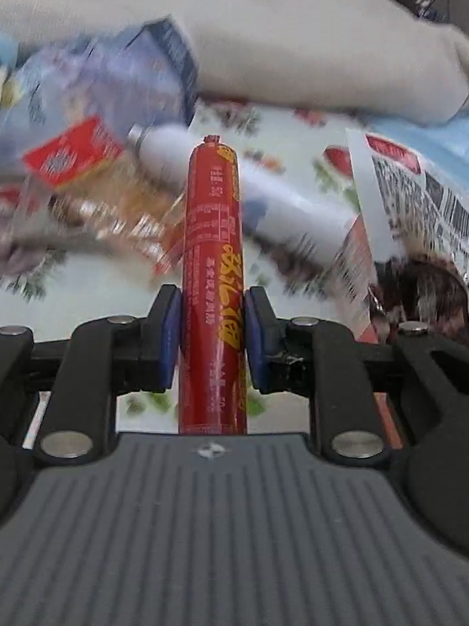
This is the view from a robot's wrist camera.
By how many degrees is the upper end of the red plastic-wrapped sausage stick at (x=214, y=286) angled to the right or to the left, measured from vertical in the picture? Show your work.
Ends: upper (x=217, y=136); lower (x=211, y=434)
Result: 1 degree right.

